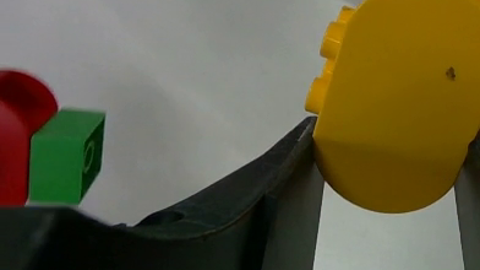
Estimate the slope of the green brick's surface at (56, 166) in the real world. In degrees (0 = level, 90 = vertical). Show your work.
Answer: Normal (right, down, forward): (0.04, 0.41, -0.91)
Up: (-0.51, -0.11, -0.85)
Result: 45 degrees
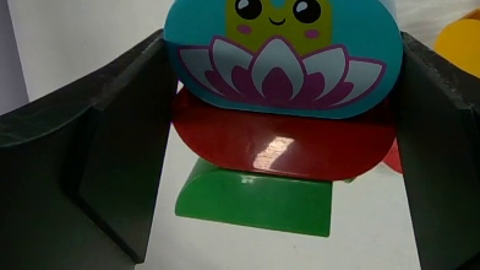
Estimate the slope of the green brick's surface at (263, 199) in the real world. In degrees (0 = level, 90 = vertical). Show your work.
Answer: Normal (right, down, forward): (-0.27, 0.28, -0.92)
Up: (-0.72, 0.37, -0.59)
Result: 33 degrees
